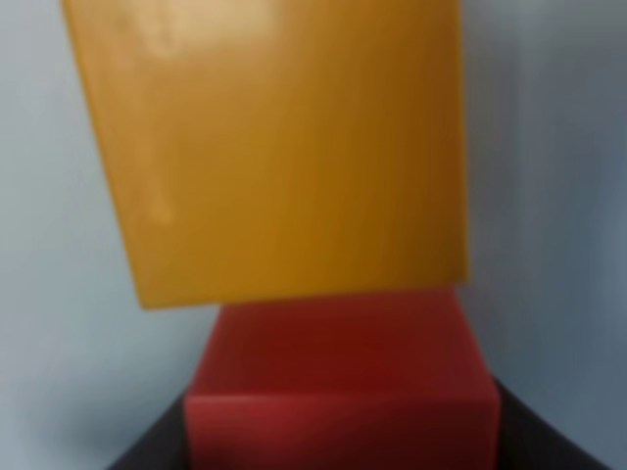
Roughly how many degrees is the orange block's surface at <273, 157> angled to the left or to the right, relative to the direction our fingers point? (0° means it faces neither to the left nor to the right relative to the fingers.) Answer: left by 1 degree
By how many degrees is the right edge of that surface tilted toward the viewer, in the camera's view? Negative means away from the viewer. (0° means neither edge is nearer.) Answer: 4
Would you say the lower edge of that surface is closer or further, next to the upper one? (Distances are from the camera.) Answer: further
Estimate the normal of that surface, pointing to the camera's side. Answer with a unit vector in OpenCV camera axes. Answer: x=0.00, y=0.32, z=-0.95
